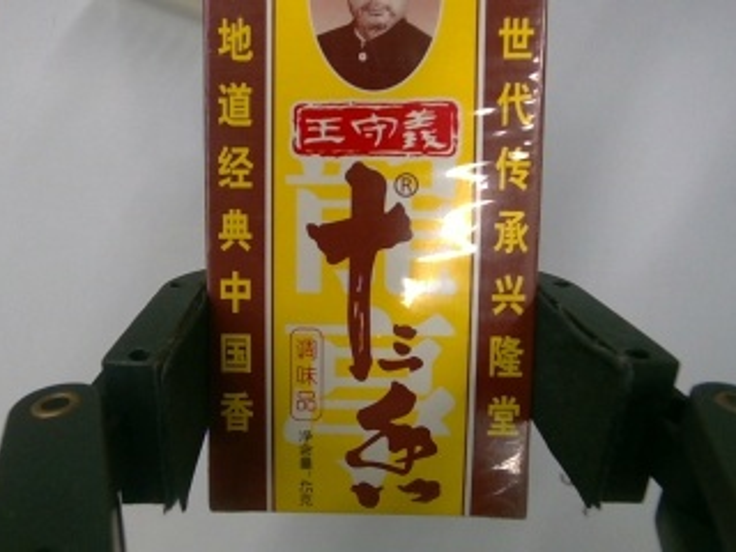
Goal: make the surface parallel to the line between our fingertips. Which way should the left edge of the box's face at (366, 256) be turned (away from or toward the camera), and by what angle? Turn it toward the camera by 2°
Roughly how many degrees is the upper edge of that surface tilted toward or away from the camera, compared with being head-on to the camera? Toward by 3°
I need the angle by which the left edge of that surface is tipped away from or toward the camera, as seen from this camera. Toward by 4°
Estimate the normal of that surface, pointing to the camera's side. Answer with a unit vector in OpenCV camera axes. [0.07, 0.09, -0.99]
